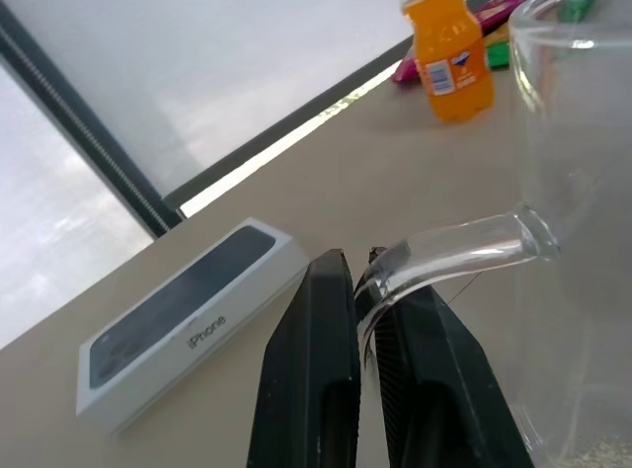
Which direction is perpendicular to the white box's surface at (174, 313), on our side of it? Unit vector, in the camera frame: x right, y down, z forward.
[-0.46, -0.76, -0.47]
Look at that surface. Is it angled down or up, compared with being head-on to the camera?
up
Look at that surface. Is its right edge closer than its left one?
yes
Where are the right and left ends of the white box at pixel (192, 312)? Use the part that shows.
(288, 233) and (73, 410)
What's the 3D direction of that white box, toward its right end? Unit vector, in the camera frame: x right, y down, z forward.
[0.73, -0.62, 0.27]
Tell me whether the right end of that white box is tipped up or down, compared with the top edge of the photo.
up
